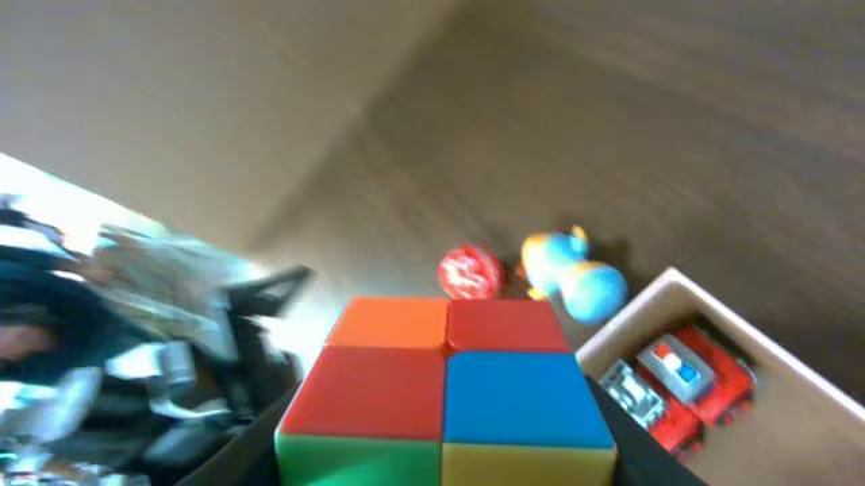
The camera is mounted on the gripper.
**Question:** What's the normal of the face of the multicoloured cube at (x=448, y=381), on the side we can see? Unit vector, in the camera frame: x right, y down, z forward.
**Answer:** [0.05, -0.93, -0.36]

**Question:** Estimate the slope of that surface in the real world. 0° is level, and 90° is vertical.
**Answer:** 53°

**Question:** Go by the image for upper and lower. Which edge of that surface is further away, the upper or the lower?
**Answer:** The upper edge

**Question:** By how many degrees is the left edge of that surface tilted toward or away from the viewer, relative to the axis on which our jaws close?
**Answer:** 3° toward the viewer

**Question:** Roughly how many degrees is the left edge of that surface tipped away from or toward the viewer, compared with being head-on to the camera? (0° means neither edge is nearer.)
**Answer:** 6° toward the viewer

